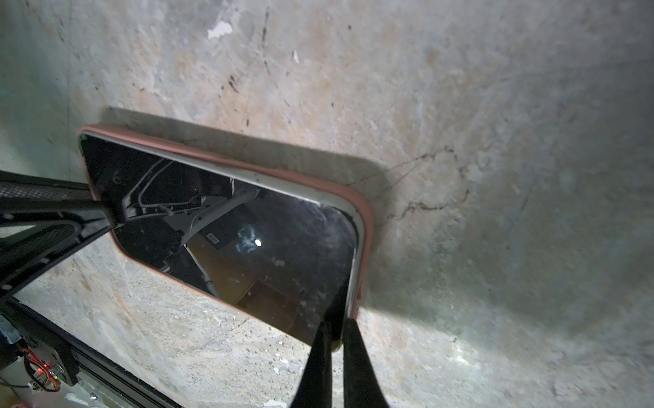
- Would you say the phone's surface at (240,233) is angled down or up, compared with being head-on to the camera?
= down
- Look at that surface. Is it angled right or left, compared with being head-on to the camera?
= left
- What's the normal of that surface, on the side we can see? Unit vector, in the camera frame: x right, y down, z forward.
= [-0.35, 0.36, -0.87]
